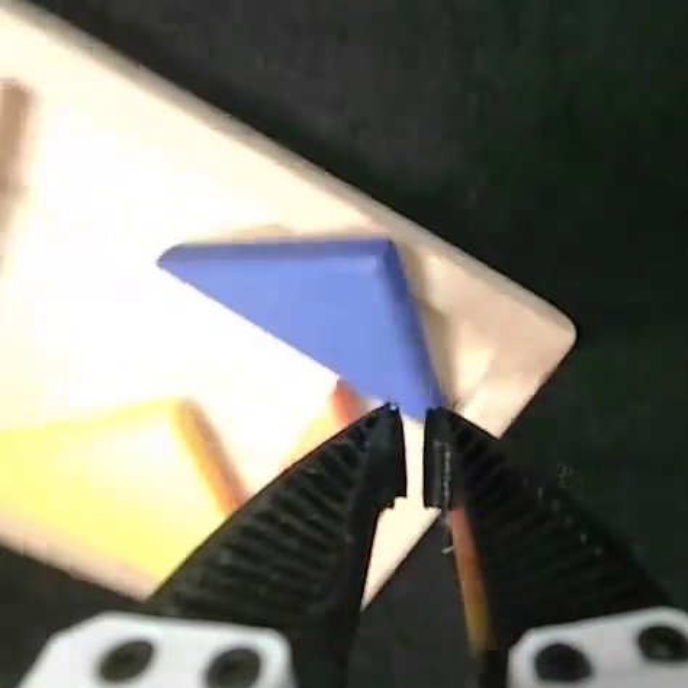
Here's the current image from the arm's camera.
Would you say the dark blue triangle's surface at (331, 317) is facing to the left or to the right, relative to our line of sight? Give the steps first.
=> Normal (right, down, forward): [-0.33, 0.64, -0.69]
Result: to the left
